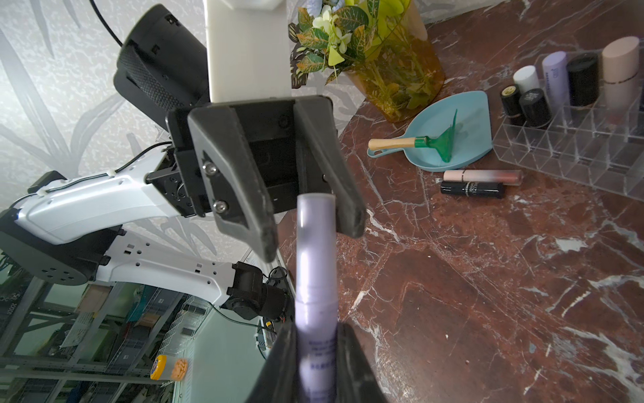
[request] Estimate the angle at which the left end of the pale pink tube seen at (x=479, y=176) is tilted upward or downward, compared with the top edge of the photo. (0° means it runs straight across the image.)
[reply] Up by 1 degree.
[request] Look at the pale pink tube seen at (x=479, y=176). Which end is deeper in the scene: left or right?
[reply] Left.
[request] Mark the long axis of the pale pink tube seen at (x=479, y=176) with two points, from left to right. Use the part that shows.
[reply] (x=443, y=175) and (x=523, y=177)
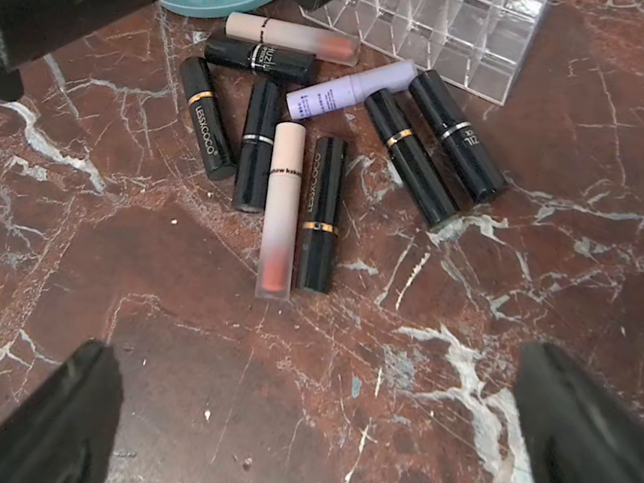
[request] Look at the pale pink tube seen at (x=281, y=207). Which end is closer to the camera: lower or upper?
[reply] Lower.
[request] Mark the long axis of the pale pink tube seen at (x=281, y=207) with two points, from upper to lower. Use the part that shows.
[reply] (x=290, y=122) and (x=271, y=298)
